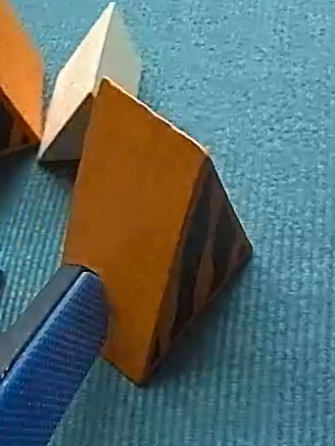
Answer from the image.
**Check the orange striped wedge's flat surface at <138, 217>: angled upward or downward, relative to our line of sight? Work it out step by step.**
Normal (right, down, forward): x=-0.61, y=0.23, z=-0.76
Result: down

